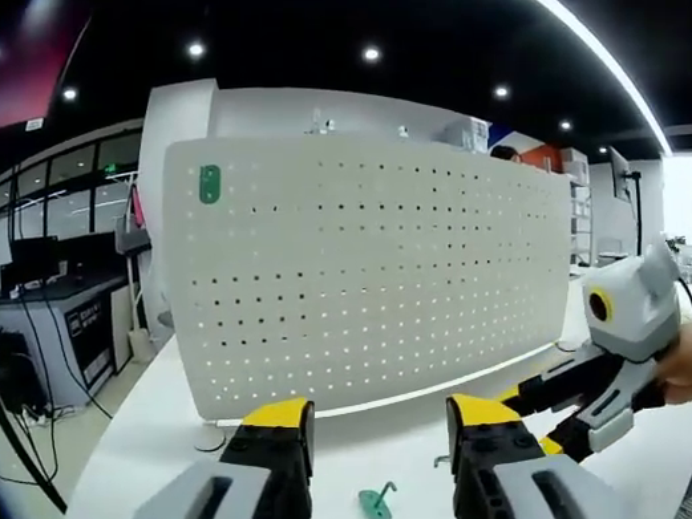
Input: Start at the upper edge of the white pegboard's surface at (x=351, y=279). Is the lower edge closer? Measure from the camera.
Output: no
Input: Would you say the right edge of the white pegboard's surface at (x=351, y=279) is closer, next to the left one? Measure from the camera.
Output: no
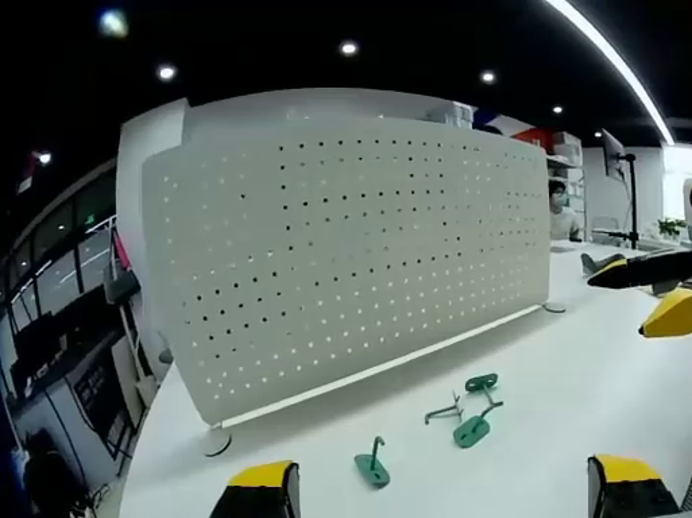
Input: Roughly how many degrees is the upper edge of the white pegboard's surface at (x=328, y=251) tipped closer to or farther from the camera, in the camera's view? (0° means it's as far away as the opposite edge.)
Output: 2 degrees closer
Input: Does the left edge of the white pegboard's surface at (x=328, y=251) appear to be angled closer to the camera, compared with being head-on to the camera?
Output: yes
